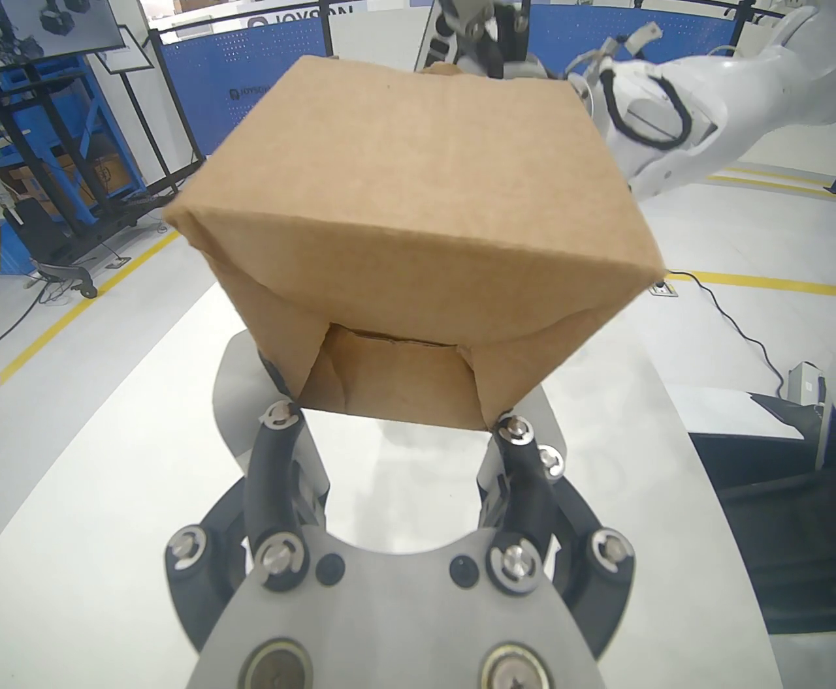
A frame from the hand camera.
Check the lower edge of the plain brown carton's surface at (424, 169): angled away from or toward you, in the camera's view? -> toward me
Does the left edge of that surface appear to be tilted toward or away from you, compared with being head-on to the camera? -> toward me
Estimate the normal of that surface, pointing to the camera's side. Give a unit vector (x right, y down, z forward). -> [0.09, -0.49, -0.87]
